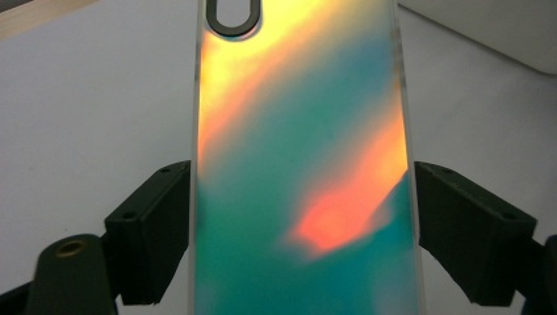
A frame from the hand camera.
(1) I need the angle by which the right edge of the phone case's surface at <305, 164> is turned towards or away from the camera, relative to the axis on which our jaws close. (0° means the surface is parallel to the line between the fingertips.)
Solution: away from the camera by 4 degrees
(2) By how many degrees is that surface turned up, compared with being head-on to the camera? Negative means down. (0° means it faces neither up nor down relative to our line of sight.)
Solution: 7
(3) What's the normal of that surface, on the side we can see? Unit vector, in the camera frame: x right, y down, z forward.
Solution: (0.06, -0.15, -0.99)
